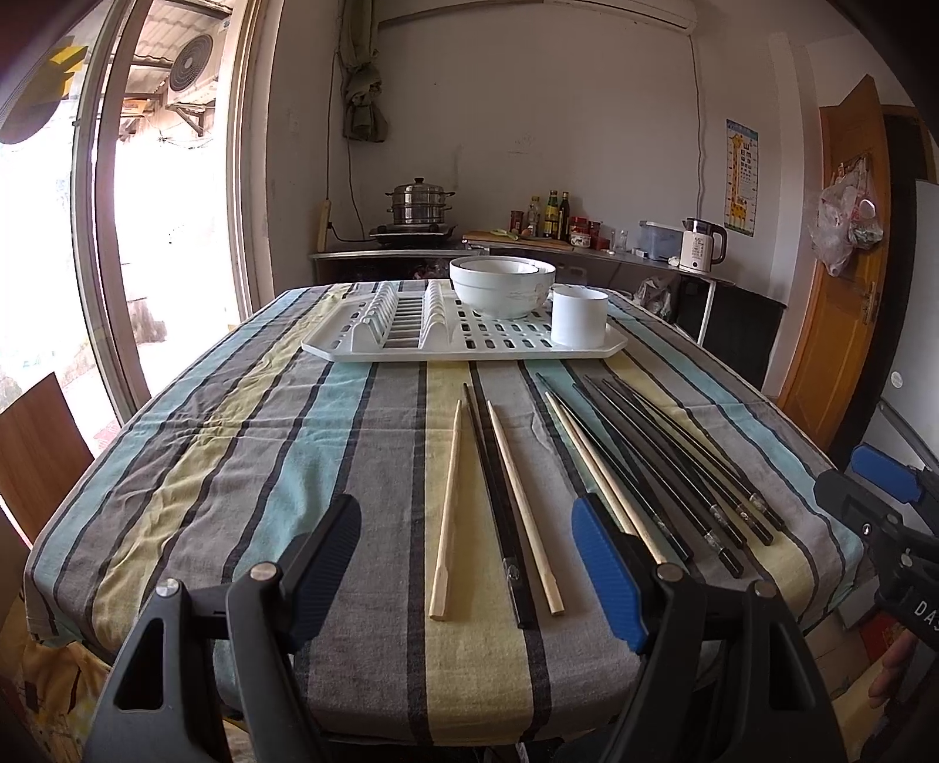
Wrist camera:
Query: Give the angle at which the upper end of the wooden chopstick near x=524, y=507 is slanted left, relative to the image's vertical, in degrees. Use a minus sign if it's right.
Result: 18
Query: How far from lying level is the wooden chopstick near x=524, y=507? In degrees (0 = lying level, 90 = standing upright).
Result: 1 deg
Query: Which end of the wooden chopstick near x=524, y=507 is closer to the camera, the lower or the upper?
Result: lower
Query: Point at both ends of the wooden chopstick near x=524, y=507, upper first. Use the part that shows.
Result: x=487, y=400 and x=558, y=614
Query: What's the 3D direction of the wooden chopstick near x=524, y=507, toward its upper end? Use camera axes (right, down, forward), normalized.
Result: [-0.13, -0.45, 0.88]
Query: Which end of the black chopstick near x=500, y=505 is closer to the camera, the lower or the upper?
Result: lower
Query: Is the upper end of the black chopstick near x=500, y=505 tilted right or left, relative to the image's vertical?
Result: left
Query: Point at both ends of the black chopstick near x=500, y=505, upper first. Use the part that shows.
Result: x=471, y=381 and x=528, y=628
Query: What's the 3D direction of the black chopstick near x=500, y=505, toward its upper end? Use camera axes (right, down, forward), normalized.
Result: [-0.10, -0.45, 0.89]
